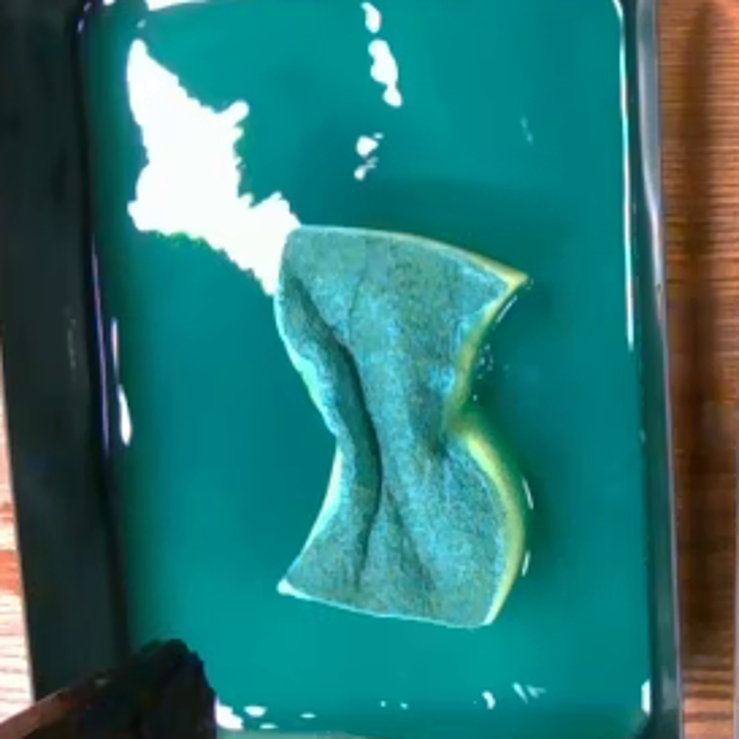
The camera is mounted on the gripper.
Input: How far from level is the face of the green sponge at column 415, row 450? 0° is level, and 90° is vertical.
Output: 3 degrees
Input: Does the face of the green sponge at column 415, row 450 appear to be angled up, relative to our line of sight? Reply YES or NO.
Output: NO
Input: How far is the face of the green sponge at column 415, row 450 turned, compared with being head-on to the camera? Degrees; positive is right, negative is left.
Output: -18
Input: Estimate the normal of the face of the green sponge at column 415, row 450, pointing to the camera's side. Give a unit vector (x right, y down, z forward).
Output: (-0.35, 0.09, -0.93)
